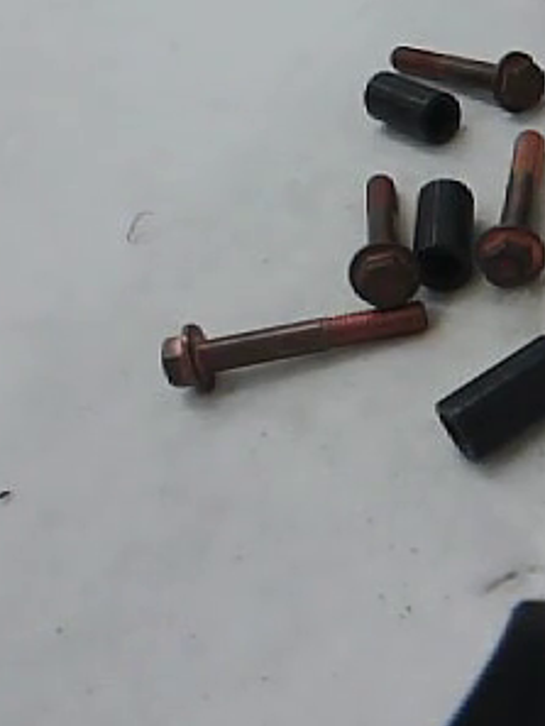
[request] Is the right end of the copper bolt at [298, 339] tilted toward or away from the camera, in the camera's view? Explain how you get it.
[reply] Ends: right [426, 315]; left [162, 365]
Axis, left to right (right, down, forward): x=0.95, y=-0.19, z=-0.26
Result: Toward the camera
